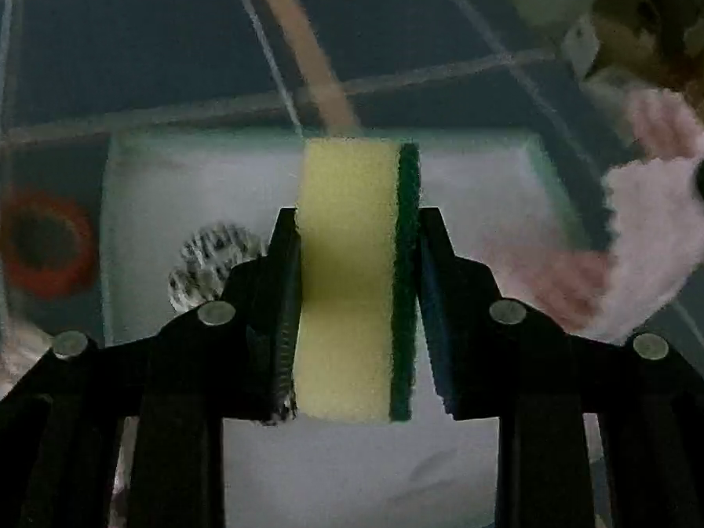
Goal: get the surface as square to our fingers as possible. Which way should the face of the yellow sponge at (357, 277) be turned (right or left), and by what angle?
turn it right by 8 deg
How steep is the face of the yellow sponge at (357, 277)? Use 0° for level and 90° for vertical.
33 deg
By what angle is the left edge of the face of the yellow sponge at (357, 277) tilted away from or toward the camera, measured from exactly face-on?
away from the camera by 5 deg
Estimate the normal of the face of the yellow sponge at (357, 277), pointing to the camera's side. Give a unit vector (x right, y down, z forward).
[-0.10, -0.01, -1.00]
